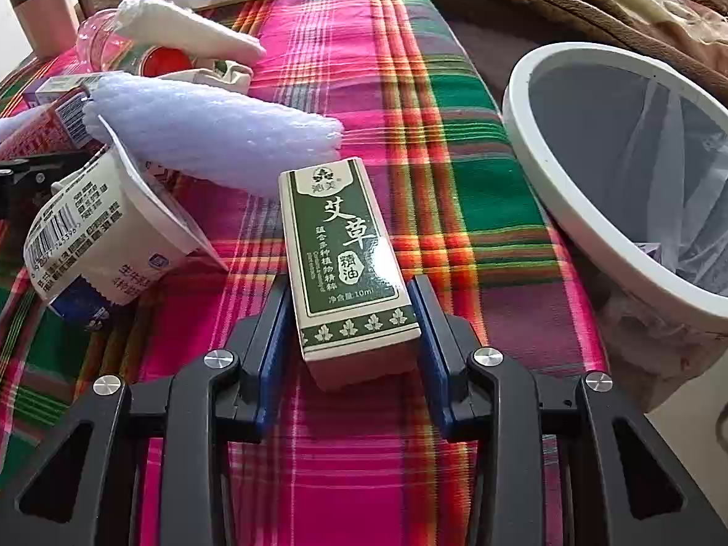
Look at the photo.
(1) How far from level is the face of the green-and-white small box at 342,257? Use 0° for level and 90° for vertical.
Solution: 3°
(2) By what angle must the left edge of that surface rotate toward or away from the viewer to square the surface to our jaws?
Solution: Turn it 7° toward the viewer
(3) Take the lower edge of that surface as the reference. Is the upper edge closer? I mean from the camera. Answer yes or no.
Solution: No
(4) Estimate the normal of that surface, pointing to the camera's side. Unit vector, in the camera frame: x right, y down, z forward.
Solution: [-0.07, -0.52, -0.85]
